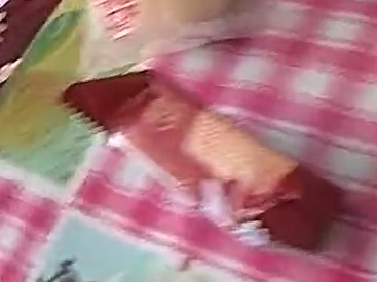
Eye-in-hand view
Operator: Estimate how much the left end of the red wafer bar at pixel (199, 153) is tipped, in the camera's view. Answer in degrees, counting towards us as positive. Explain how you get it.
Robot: Ends: left (80, 65); right (323, 237)
Axis, right to left (right, down, forward): [-0.69, -0.48, 0.54]
Result: -33
